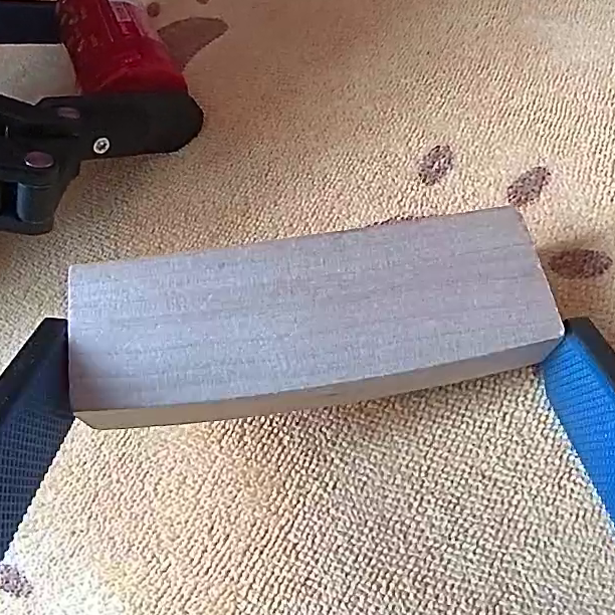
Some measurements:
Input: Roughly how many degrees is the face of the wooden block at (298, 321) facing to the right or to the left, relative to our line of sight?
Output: to the left by 1°
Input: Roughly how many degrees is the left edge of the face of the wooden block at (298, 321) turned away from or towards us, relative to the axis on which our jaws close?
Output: 0°
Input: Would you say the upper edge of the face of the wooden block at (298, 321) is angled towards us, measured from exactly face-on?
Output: no
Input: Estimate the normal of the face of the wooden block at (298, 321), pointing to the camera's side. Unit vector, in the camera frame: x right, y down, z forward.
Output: [-0.01, -0.35, -0.94]
